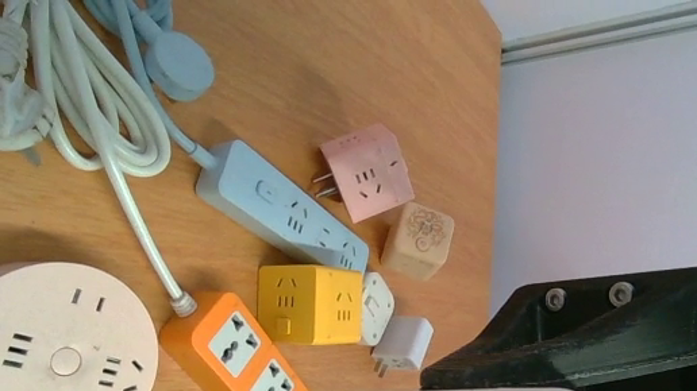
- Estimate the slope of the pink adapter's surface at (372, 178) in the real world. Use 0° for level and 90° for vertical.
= 48°
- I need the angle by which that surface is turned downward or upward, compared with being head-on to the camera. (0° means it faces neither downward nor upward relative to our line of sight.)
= downward by 19°
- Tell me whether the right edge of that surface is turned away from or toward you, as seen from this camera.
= away from me
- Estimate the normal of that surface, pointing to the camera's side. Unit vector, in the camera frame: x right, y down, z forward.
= x=0.19, y=0.34, z=-0.92
